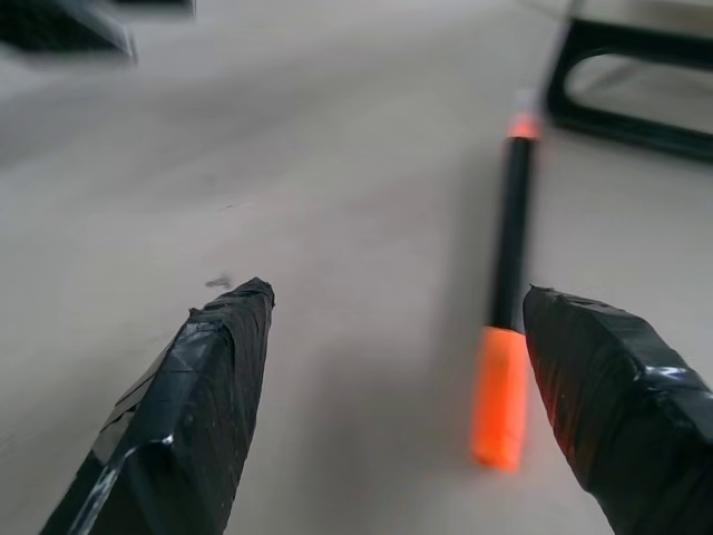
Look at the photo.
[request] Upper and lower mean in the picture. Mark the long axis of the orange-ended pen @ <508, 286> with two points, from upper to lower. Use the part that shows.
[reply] <522, 106> and <493, 468>
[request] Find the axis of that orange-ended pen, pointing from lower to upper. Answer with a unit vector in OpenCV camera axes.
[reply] [0.27, -0.76, 0.59]
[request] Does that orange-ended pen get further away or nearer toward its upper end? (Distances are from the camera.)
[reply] Further away.
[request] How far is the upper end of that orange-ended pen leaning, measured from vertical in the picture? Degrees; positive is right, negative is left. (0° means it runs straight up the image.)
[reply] 5
